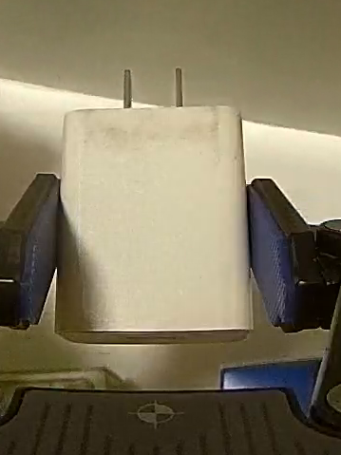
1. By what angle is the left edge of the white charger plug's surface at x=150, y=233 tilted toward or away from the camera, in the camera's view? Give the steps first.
Normal (right, down, forward): (-0.04, -0.23, -0.97)
Result: 4° away from the camera
